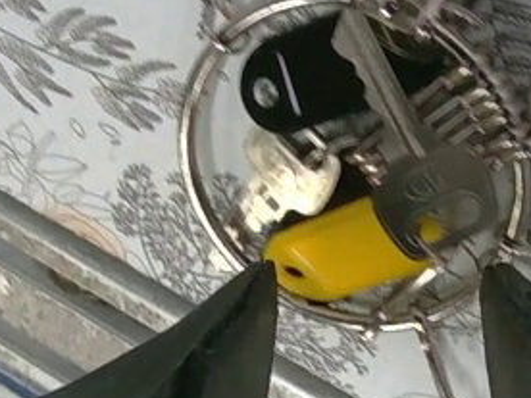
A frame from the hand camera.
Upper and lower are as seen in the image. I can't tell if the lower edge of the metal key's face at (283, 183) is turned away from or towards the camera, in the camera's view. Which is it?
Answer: away
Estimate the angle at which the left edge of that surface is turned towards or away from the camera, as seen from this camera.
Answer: away by 39 degrees
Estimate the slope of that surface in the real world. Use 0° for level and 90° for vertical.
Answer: 12 degrees
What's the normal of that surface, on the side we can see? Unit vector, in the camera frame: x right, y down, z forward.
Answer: x=-0.62, y=0.30, z=-0.72
